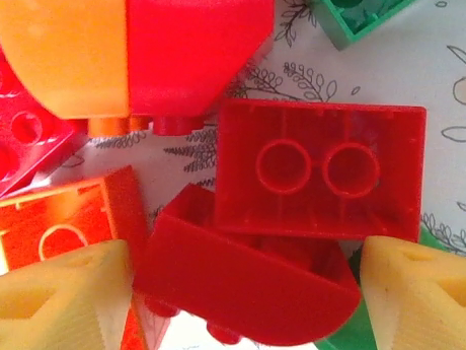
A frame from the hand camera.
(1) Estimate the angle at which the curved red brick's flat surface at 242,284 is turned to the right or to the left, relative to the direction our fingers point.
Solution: To the left by 5 degrees.
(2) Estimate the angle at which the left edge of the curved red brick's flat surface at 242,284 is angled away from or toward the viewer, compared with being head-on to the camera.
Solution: Away from the viewer by 5 degrees.
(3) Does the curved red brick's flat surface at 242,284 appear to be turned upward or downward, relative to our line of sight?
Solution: Downward.
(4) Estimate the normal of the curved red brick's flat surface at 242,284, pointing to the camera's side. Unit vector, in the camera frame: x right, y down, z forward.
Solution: (-0.11, 0.22, -0.97)
